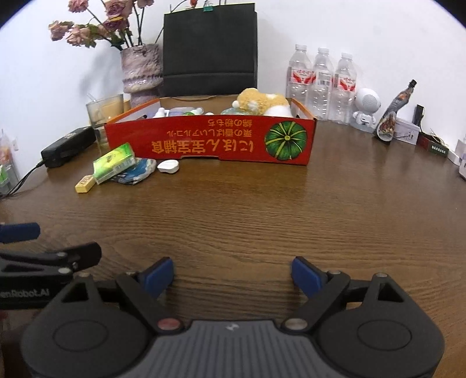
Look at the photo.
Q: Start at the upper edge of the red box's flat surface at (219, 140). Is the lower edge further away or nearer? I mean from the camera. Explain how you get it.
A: Normal (right, down, forward): [-0.11, 0.57, -0.81]
Result: Further away.
